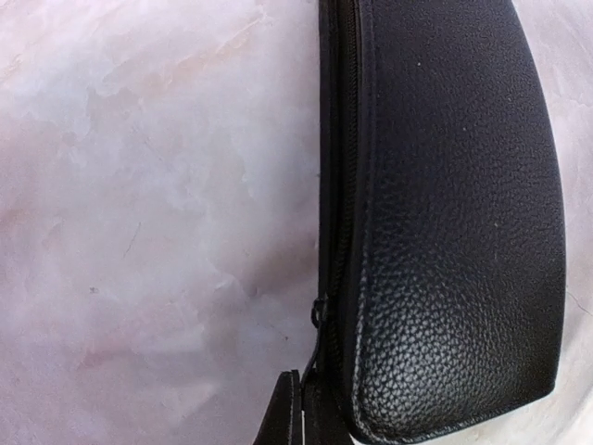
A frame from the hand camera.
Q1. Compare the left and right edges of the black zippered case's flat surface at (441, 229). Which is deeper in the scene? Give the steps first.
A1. Normal (right, down, forward): x=0.24, y=-0.17, z=-0.95
Result: The right edge.

